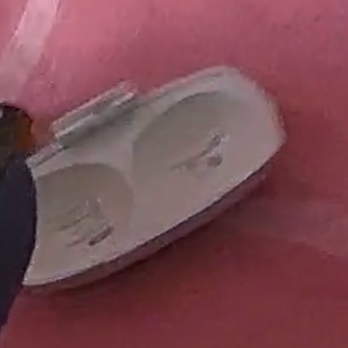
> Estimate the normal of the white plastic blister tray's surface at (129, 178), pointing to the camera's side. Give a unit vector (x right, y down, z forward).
[-0.31, -0.49, -0.82]
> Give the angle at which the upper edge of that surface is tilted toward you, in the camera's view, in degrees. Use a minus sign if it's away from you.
-31
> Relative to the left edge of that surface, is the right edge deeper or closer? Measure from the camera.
Closer
